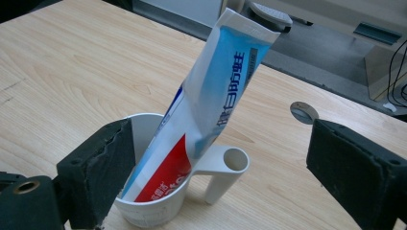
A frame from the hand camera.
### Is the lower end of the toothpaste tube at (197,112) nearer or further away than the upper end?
Further away.

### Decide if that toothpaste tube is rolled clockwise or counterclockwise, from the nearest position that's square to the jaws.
Clockwise.

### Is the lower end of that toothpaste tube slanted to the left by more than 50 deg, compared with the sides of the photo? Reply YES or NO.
NO

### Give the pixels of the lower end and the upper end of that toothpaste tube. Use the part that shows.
(137,207) and (257,19)

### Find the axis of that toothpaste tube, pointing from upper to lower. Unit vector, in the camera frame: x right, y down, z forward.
x=-0.49, y=0.75, z=0.45

